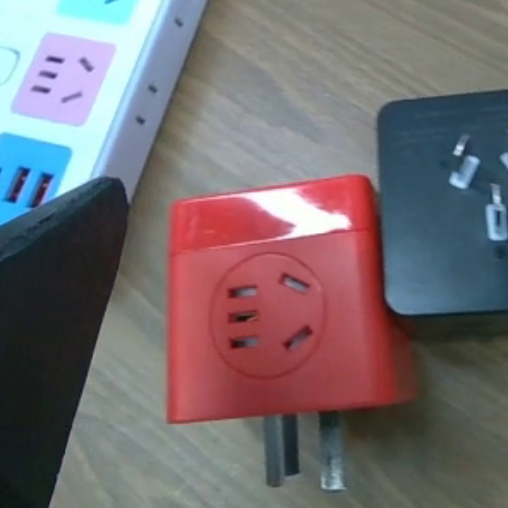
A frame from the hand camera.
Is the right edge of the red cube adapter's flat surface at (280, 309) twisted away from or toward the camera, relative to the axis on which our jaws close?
Toward the camera.
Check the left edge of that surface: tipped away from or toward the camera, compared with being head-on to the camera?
Away from the camera.
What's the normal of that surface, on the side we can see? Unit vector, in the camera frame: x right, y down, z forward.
[-0.34, -0.18, -0.92]
